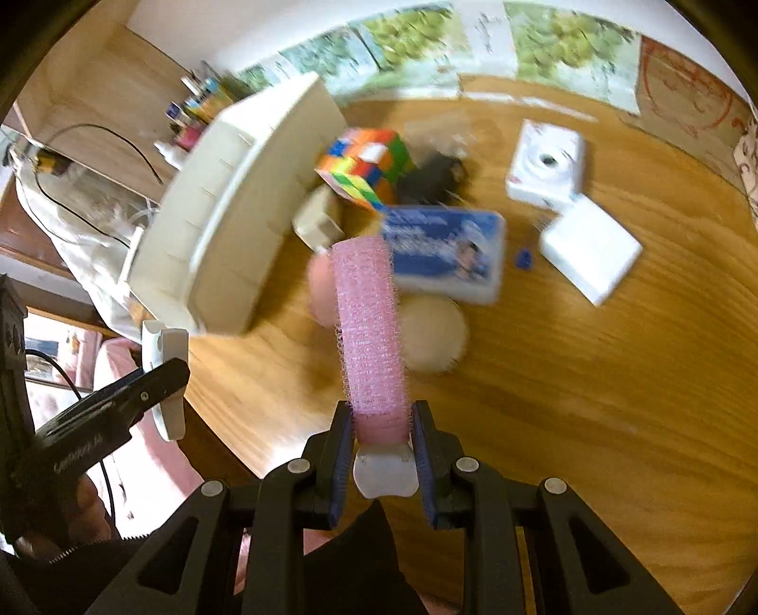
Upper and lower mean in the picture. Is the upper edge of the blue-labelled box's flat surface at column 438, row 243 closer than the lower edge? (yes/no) no
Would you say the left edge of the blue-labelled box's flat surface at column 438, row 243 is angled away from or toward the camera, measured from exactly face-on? away from the camera
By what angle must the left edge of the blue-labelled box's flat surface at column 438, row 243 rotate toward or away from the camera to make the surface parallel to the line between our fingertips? turn it 23 degrees toward the camera
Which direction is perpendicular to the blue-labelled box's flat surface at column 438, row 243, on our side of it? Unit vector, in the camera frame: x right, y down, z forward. [-0.40, -0.26, -0.88]
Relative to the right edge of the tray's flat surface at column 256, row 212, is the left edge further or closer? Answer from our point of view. closer
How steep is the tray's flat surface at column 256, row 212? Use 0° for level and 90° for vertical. 87 degrees
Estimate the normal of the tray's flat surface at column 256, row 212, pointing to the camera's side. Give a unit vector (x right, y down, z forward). [0.87, 0.27, -0.42]
